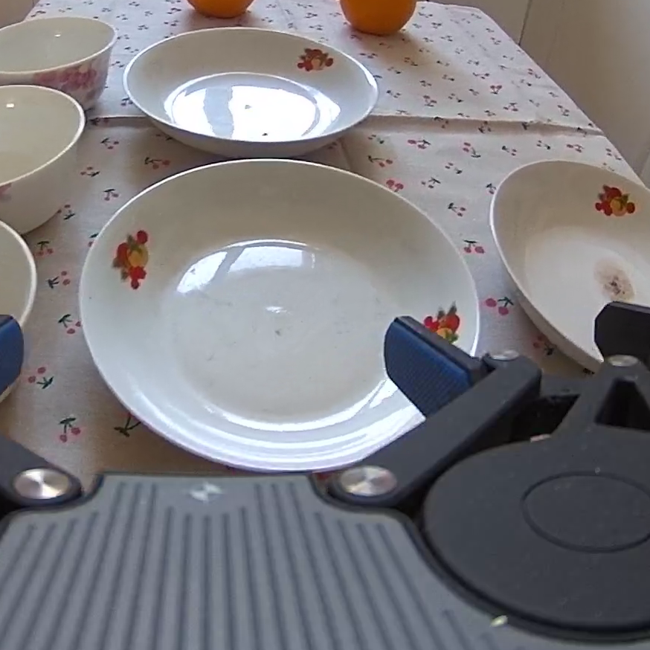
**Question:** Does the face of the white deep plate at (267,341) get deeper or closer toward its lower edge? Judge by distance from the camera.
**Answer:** closer

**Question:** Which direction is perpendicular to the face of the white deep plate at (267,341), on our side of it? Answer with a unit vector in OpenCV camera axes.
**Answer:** x=0.18, y=-0.61, z=-0.77

